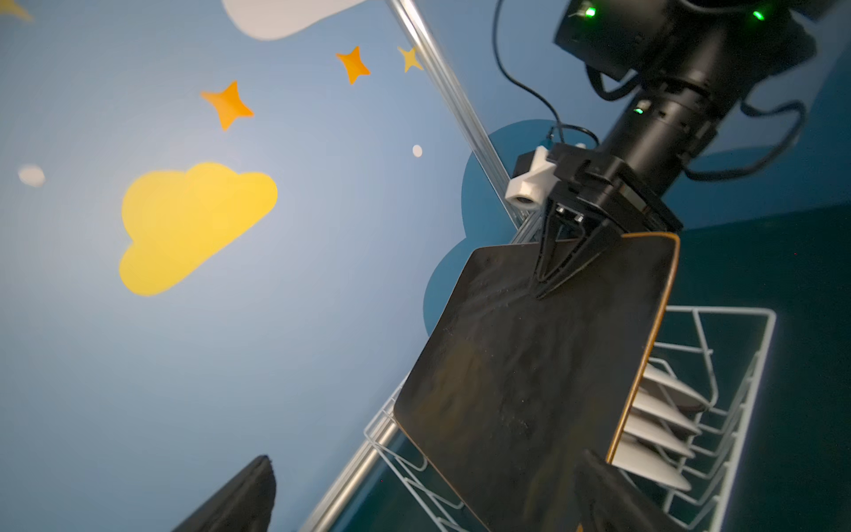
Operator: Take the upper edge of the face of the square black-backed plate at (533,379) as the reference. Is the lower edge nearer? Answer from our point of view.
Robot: yes
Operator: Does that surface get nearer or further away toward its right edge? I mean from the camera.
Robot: nearer
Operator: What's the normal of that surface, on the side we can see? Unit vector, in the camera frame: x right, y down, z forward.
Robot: [-0.73, -0.51, -0.46]
